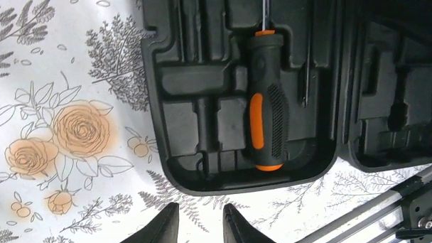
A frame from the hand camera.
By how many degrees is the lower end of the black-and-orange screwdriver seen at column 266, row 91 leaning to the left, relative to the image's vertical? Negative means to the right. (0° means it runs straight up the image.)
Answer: -3
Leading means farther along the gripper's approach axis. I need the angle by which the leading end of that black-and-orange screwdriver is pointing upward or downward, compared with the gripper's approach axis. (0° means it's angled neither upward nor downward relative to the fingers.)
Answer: 50 degrees up
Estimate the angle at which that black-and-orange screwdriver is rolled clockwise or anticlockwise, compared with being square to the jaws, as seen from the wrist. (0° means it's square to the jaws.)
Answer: 6 degrees anticlockwise
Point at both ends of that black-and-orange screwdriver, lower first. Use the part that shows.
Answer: column 270, row 170 and column 262, row 0
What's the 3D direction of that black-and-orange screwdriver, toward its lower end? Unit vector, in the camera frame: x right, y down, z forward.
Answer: x=0.08, y=1.00, z=0.00
